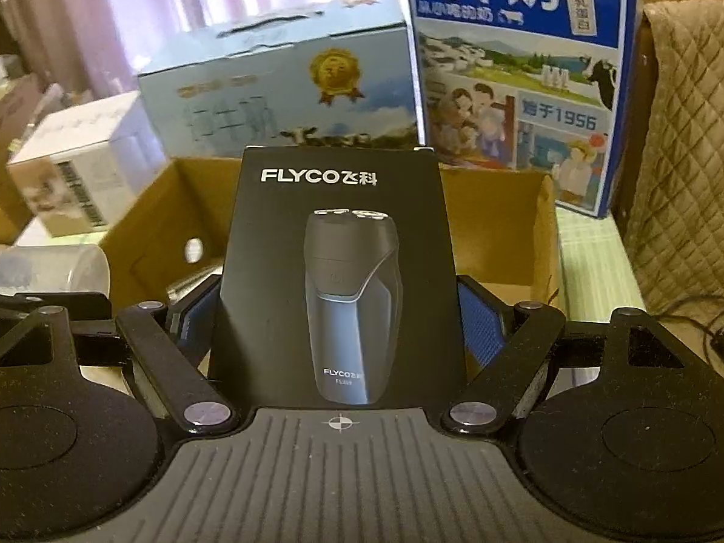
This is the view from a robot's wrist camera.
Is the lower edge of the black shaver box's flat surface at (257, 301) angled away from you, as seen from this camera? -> No.
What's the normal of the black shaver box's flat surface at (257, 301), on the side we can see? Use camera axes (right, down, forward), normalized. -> x=-0.02, y=-0.47, z=-0.88
